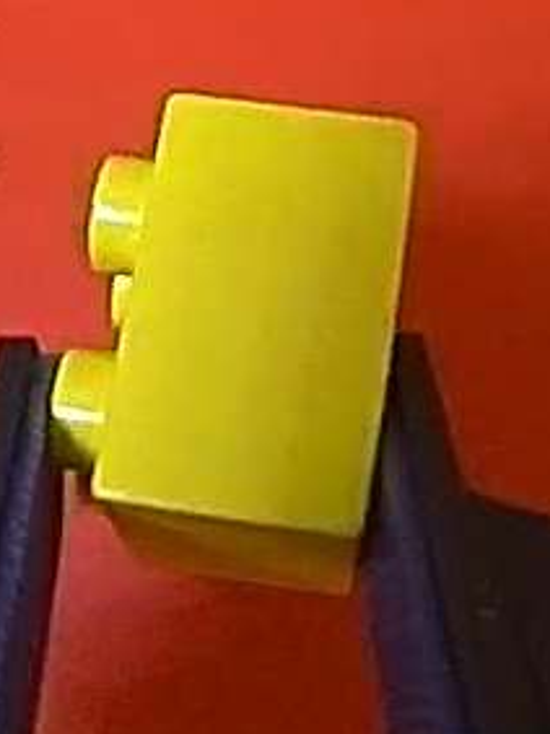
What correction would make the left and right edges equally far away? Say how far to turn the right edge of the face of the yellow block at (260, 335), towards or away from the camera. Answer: turn it 4° away from the camera
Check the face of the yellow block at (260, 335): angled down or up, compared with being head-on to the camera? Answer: up
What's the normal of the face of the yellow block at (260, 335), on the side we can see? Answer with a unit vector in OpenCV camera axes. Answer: (-0.06, -0.27, -0.96)
